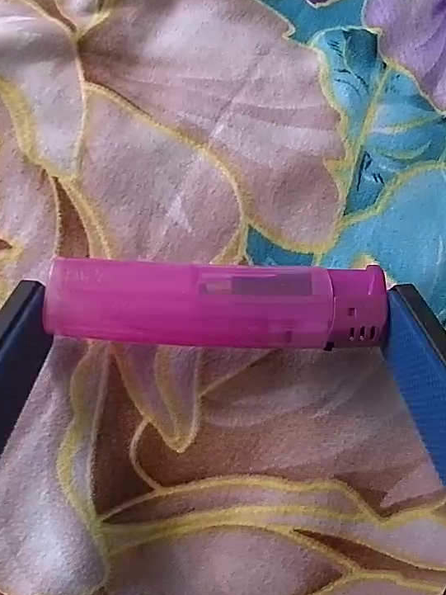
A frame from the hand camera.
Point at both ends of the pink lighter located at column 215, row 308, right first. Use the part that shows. column 386, row 303 and column 44, row 300
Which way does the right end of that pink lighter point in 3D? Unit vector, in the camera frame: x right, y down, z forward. x=1.00, y=0.01, z=0.04
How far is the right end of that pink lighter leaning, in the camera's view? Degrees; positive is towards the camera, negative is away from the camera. -2
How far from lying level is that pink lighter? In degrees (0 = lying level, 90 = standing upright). 5°
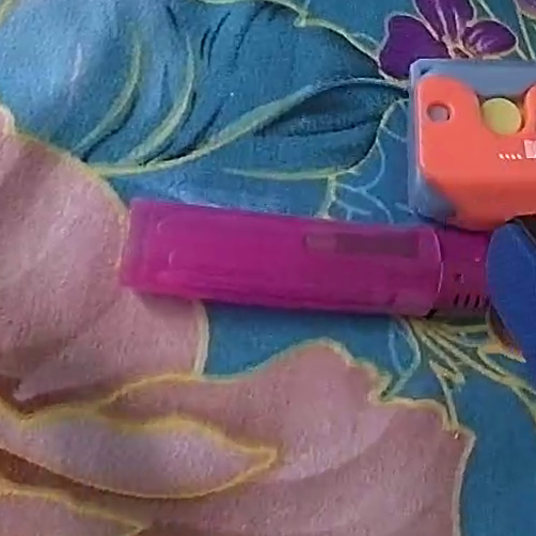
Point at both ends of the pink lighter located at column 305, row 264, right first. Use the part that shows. column 487, row 272 and column 124, row 244
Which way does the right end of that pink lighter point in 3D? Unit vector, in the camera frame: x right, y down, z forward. x=0.99, y=0.10, z=0.11
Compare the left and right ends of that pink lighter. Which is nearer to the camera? the left end
